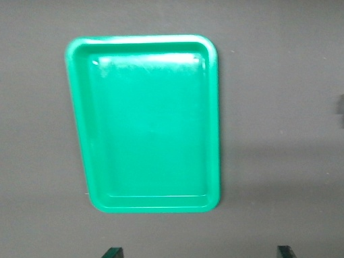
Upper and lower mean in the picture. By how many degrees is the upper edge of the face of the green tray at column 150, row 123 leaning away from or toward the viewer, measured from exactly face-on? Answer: 8° toward
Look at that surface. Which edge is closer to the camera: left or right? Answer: right
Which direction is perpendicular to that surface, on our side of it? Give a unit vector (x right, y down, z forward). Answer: x=-0.18, y=0.16, z=-0.97
